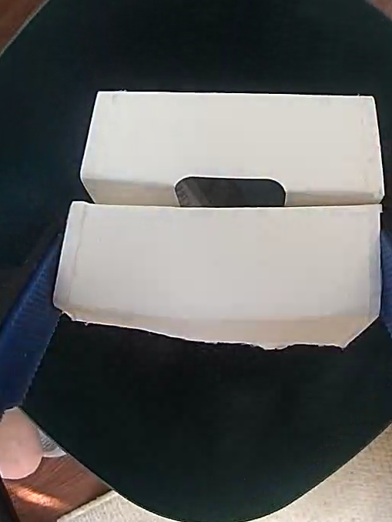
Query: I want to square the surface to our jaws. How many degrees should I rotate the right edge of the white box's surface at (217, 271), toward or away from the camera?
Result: 0 deg
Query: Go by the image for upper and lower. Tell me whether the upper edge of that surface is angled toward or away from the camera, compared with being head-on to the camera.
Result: away from the camera
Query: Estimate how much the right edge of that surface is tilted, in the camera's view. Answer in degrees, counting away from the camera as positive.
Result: 0
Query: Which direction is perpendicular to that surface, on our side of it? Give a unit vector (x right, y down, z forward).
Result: (-0.04, -0.21, -0.98)
